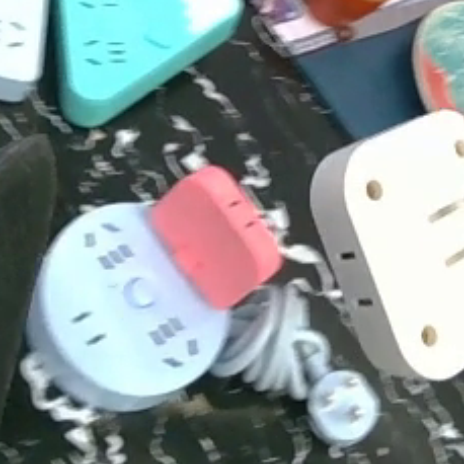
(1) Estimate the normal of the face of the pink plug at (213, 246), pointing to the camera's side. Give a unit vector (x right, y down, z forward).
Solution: [-0.62, 0.41, -0.67]
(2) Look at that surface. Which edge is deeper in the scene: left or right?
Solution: Left.
